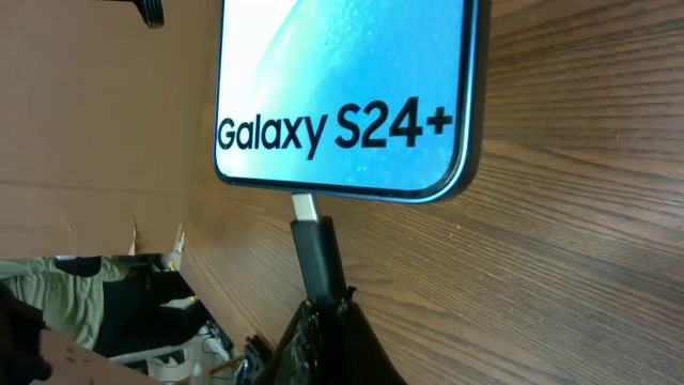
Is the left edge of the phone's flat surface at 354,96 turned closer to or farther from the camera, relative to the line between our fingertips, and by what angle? 37 degrees farther
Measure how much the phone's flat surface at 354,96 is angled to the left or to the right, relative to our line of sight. 36 degrees left
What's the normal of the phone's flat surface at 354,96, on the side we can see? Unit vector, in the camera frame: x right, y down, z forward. x=-0.60, y=-0.02, z=-0.80
